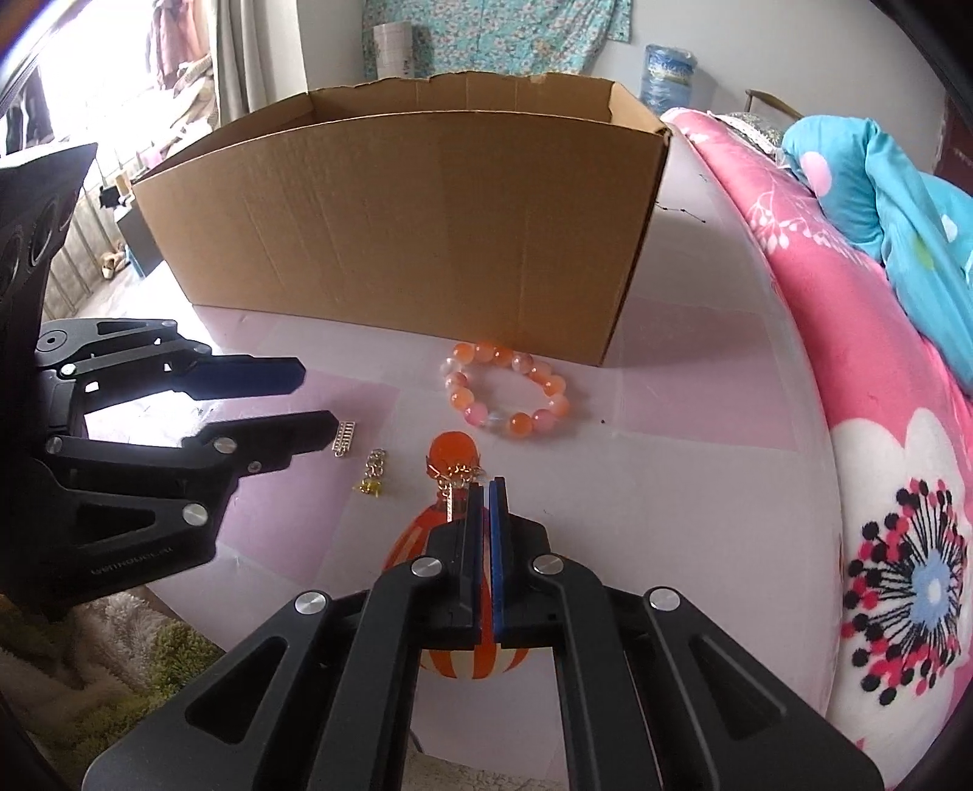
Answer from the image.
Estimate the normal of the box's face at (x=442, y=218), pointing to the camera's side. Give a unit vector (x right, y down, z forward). x=-0.24, y=0.81, z=-0.54
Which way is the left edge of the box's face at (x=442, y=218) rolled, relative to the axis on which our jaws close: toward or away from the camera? away from the camera
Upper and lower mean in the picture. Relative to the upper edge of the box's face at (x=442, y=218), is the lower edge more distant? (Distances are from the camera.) yes
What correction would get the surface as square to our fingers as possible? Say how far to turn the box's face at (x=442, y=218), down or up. turn it up by 43 degrees
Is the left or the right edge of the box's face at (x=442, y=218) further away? the left edge
